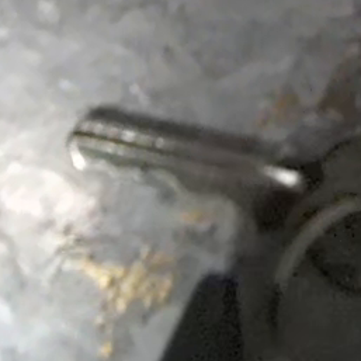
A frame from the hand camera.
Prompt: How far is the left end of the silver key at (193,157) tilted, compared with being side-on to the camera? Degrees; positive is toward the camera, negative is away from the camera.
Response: -4

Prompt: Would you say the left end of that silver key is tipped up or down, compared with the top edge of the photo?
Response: Up

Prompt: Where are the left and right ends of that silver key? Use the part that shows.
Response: (73,125) and (311,187)

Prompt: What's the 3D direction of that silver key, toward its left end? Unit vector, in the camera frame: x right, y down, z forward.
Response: x=-0.97, y=-0.25, z=0.08

